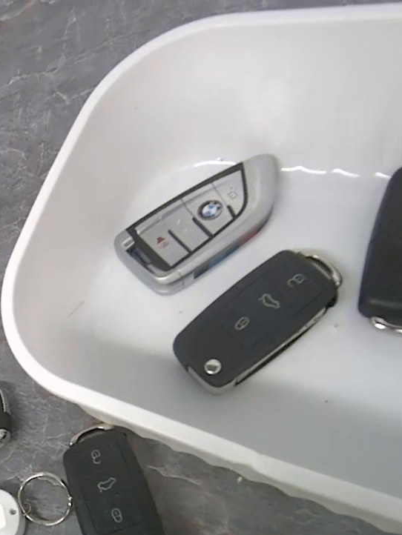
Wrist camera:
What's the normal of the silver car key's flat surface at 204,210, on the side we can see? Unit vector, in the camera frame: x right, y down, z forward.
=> (-0.05, -0.57, -0.82)
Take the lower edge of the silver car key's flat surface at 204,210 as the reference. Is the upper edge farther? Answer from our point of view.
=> yes
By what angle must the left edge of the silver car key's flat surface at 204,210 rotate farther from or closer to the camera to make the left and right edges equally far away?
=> turn it closer to the camera by 5°
